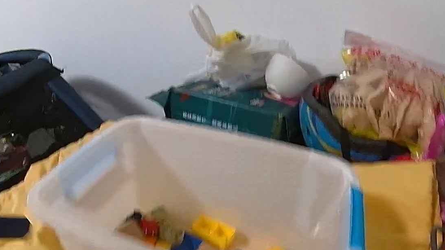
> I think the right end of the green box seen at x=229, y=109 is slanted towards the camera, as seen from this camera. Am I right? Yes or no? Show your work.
Ends: right x=307, y=128; left x=150, y=93
Axis, left to right (right, down, forward): x=0.88, y=0.22, z=-0.42
Result: Yes
